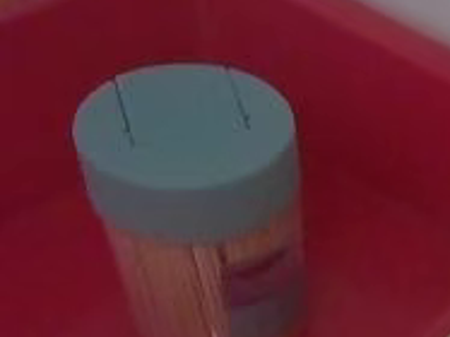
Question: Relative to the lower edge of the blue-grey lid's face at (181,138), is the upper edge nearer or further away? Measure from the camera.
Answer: further away

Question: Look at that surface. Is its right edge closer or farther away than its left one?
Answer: closer

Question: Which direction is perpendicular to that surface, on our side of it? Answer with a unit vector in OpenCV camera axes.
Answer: (-0.09, -0.68, -0.73)

